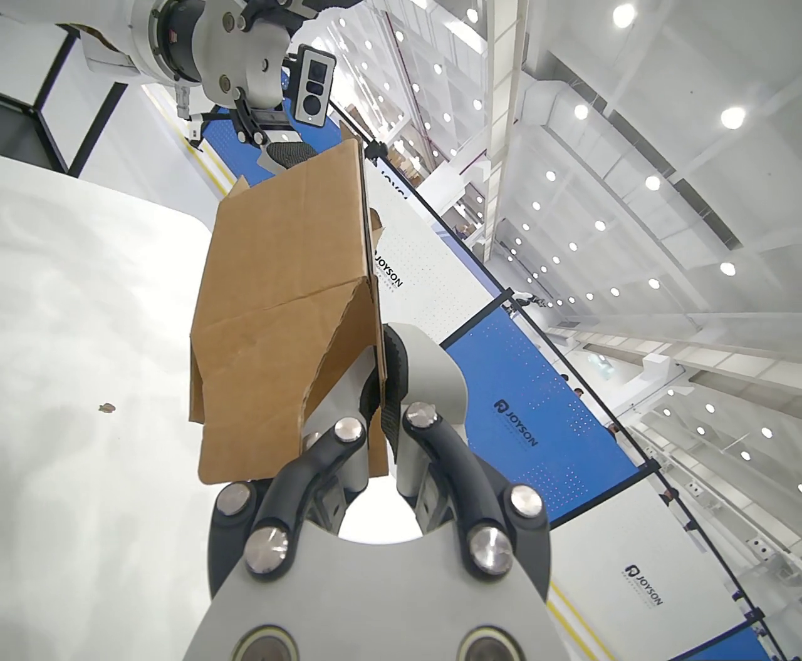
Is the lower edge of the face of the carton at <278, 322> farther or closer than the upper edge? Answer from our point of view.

closer

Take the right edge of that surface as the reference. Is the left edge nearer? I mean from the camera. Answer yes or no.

no

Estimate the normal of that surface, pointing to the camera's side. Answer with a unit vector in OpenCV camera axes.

[-0.24, -0.38, -0.90]

